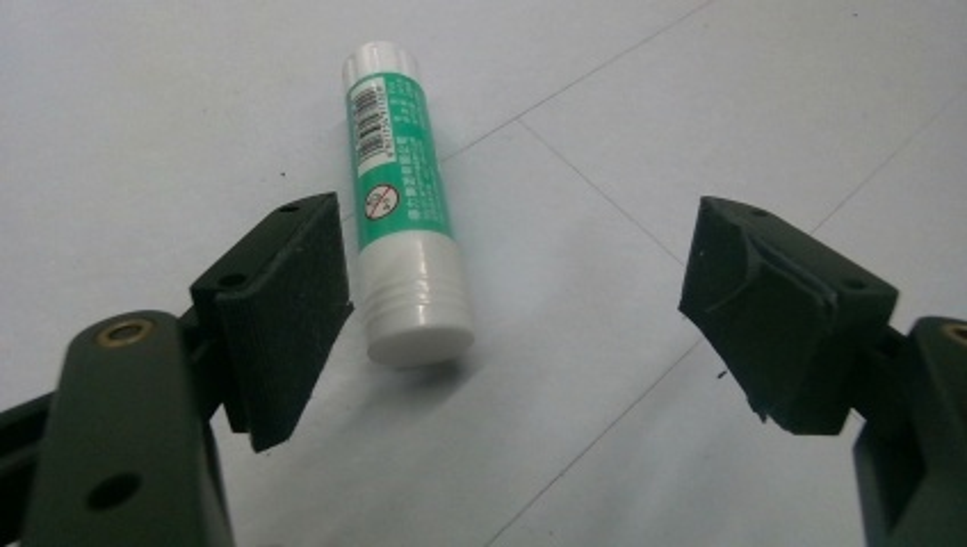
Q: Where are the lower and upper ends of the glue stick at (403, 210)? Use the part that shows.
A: (423, 364) and (382, 41)
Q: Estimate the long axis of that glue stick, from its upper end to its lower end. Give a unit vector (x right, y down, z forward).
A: (0.18, 0.88, -0.45)
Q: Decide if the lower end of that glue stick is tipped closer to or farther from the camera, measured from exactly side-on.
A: closer
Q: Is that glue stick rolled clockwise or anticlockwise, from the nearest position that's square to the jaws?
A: anticlockwise
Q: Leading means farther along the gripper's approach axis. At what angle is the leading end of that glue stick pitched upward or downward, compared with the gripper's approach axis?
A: 46° up
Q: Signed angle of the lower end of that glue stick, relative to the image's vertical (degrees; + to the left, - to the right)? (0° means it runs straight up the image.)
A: -7
